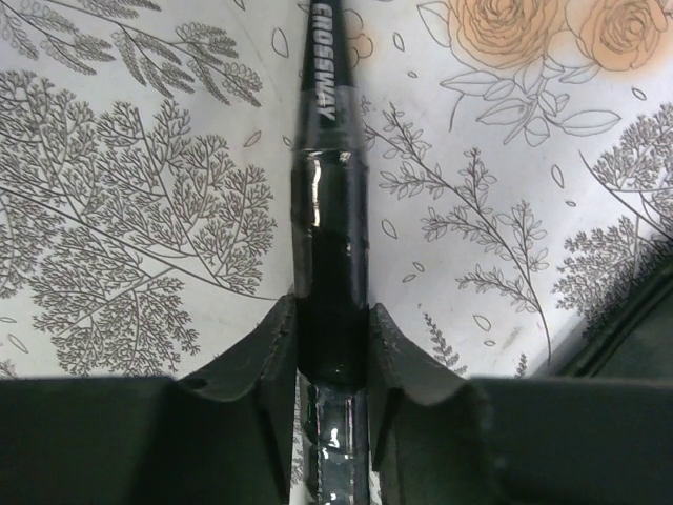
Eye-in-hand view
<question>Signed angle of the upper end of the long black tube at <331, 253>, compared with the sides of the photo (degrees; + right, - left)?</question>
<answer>-1</answer>
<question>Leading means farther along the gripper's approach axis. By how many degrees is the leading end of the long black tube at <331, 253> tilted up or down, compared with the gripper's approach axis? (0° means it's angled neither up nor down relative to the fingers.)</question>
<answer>51° up</answer>
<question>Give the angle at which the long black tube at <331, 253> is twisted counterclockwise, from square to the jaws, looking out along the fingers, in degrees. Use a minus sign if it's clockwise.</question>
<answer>2</answer>
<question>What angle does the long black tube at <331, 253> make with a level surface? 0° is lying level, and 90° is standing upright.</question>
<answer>3°</answer>
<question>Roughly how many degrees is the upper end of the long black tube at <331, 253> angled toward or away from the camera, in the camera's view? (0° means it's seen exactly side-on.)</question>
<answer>14° toward the camera</answer>
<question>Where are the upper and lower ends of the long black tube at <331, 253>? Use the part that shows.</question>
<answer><326, 0> and <337, 504></answer>
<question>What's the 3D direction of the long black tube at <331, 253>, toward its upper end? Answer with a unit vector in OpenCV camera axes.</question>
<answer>x=-0.02, y=-0.99, z=-0.17</answer>
